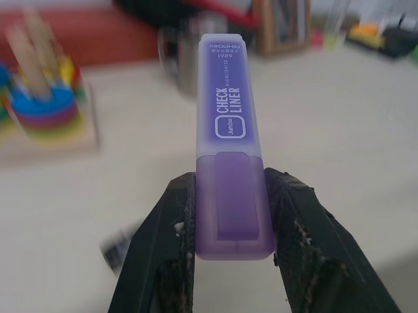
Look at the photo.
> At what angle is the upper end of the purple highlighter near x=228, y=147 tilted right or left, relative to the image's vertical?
4° left
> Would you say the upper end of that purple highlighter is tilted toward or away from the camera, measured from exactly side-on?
away
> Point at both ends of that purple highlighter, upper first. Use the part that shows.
x=220, y=32 and x=235, y=260
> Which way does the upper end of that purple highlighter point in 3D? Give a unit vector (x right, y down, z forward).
[0.00, -0.79, 0.61]
